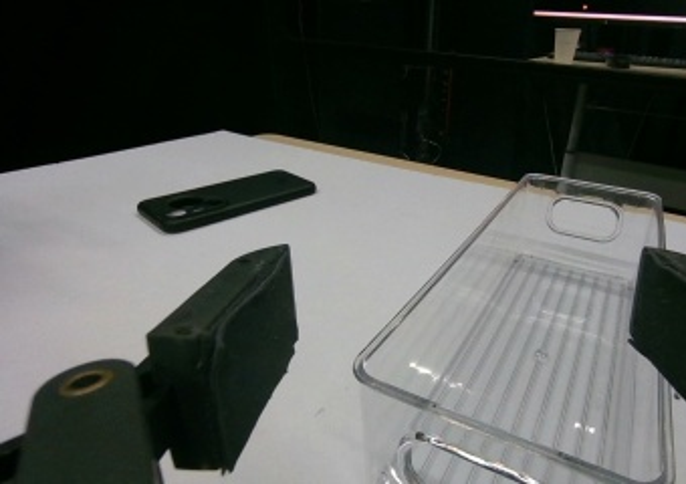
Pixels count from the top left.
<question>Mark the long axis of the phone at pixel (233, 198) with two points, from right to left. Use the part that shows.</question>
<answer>(312, 176) and (142, 223)</answer>
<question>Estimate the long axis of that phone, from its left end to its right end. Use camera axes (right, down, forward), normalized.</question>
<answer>[0.76, -0.33, 0.56]</answer>
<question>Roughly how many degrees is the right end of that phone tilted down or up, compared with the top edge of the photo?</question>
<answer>15° up</answer>
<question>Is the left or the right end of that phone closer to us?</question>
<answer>the left end</answer>
